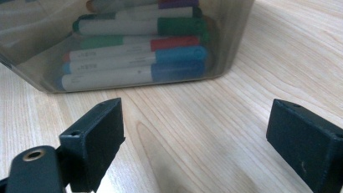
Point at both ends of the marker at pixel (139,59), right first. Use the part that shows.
(206,51) and (62,69)
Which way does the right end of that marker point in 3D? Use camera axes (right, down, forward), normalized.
(0.99, -0.12, -0.07)
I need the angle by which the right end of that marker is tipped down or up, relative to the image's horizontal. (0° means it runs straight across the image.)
Up by 7 deg
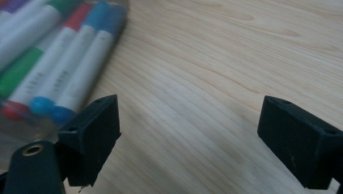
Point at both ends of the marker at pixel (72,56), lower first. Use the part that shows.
(37,114) and (105,1)
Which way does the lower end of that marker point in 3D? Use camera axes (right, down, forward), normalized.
(-0.11, 0.83, -0.55)
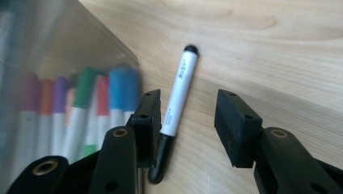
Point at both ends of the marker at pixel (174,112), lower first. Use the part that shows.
(155,184) and (191,45)
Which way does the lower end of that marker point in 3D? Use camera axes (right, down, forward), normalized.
(-0.25, 0.97, -0.08)
